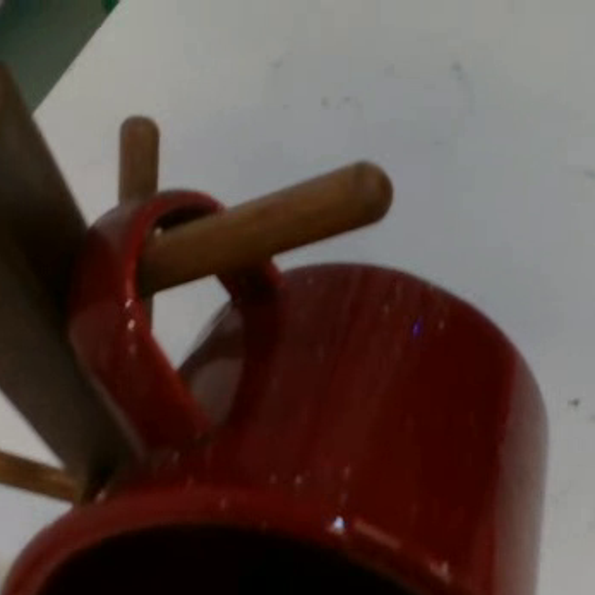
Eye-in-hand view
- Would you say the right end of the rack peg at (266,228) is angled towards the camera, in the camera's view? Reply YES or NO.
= YES
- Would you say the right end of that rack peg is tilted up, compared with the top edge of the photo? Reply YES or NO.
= YES
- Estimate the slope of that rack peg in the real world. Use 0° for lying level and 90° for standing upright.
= 31 degrees
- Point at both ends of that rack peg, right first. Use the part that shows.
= (392,185) and (140,271)
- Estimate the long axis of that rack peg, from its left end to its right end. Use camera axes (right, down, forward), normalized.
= [0.77, -0.22, -0.59]
